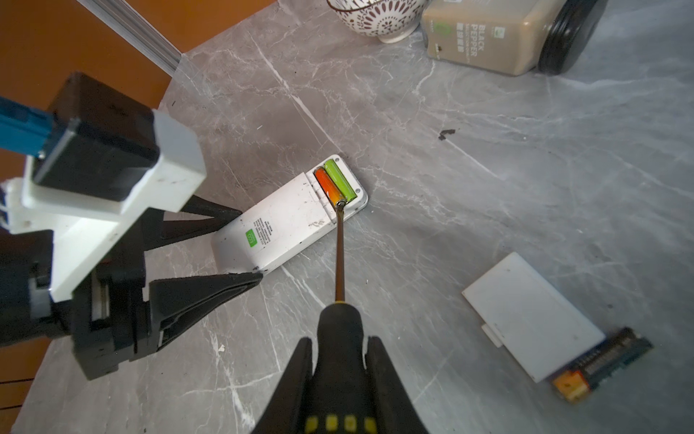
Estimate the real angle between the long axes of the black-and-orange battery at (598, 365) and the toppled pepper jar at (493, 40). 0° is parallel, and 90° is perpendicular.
78°

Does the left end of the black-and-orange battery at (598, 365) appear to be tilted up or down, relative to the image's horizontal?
down

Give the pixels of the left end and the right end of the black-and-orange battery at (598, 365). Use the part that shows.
(561, 395) and (637, 332)

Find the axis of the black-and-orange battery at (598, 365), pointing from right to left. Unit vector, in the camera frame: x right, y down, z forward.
x=-0.73, y=0.68, z=0.08

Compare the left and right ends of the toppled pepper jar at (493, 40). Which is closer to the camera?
the right end

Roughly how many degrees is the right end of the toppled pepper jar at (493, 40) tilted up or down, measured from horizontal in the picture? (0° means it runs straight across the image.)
4° down

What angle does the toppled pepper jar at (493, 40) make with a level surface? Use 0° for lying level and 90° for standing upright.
2°

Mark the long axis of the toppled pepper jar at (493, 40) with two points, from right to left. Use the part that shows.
(586, 46) and (419, 34)

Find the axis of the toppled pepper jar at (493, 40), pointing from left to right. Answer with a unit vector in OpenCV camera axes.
x=0.67, y=0.48, z=-0.57

